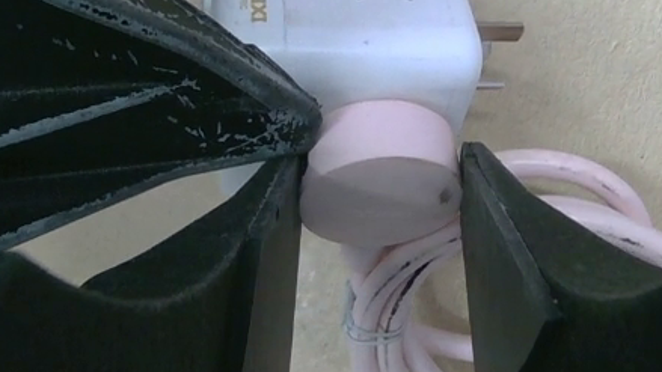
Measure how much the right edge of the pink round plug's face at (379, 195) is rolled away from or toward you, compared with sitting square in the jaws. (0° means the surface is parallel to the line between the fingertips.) 4 degrees away from me
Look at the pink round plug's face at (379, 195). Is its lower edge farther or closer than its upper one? farther
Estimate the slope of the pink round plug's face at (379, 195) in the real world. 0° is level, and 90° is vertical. 43 degrees
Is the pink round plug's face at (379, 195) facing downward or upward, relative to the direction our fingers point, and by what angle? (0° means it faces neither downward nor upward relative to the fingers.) 12 degrees upward
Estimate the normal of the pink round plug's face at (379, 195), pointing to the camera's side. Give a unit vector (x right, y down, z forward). x=0.01, y=0.72, z=-0.69
